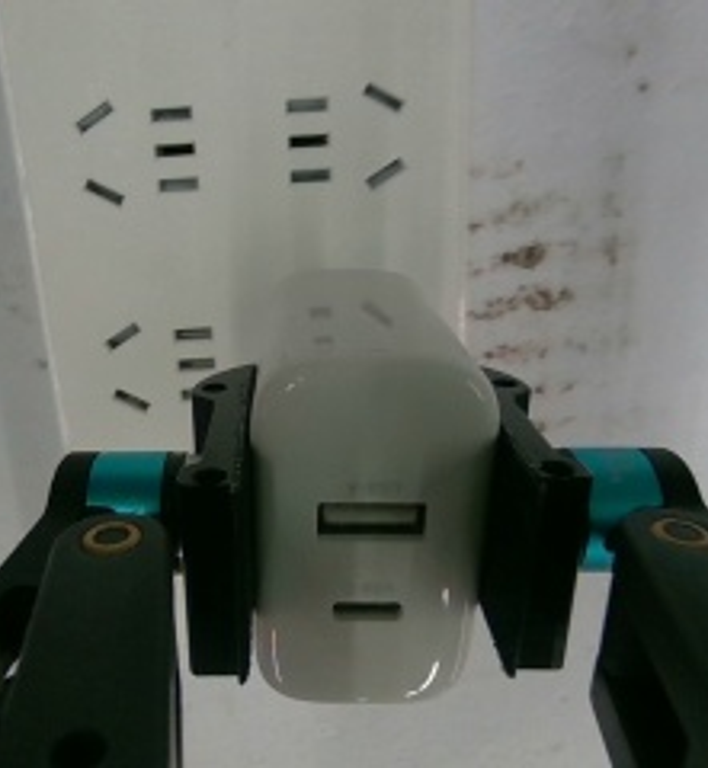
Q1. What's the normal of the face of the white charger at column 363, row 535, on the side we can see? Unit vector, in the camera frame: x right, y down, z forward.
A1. [0.11, 0.30, -0.95]

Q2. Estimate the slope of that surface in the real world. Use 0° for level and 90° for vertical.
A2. 1 deg

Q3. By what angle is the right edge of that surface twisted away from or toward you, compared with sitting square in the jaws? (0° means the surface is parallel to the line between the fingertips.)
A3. 0 deg

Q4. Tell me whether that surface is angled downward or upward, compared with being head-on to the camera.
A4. down

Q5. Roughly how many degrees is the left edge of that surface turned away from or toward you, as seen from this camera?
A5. toward by 7 deg

